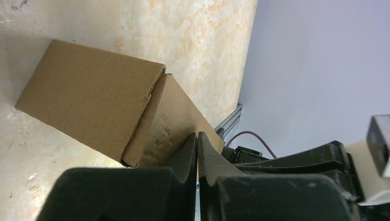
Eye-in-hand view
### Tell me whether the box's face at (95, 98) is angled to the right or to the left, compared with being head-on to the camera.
Left.

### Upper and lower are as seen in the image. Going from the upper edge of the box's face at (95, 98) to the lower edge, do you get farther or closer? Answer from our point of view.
Closer.

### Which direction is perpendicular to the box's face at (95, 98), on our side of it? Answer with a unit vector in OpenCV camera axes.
[-0.28, -0.29, -0.91]

